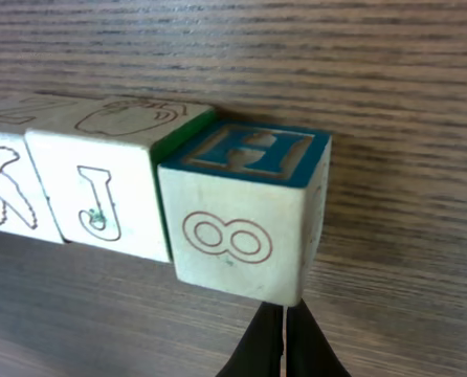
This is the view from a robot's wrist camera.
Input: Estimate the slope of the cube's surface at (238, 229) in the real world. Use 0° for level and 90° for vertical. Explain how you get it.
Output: Normal (right, down, forward): x=-0.35, y=0.47, z=-0.81
Up: x=-0.37, y=0.49, z=-0.79
Result: 2°
